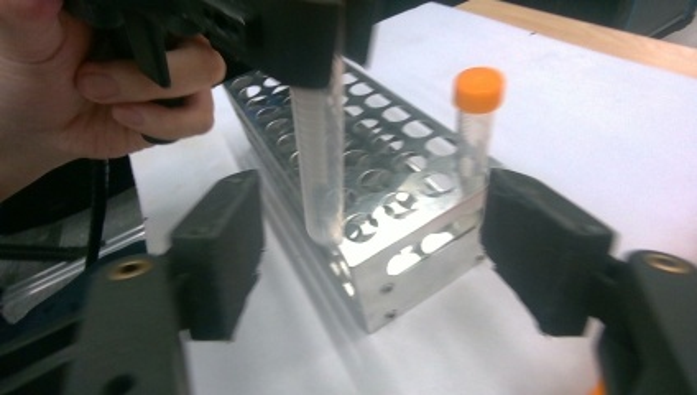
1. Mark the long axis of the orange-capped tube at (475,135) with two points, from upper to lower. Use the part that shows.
(480,68) and (470,198)
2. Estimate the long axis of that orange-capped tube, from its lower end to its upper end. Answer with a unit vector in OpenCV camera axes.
(-0.20, -0.64, -0.74)
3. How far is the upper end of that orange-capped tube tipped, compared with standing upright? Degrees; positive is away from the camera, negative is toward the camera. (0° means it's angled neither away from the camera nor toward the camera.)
-4
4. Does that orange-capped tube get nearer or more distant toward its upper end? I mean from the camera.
Nearer
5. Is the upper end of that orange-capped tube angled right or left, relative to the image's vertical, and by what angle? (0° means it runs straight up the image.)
4 degrees right
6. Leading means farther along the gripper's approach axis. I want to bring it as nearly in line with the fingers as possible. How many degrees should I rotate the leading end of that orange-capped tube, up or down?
Turn it 59 degrees up
